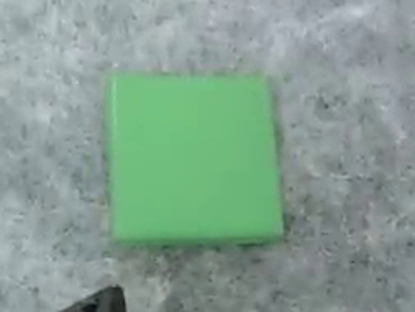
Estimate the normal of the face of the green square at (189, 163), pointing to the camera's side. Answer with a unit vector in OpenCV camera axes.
x=0.21, y=-0.28, z=-0.93

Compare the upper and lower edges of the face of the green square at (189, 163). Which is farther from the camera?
the upper edge

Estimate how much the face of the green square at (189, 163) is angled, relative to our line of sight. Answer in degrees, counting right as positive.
11

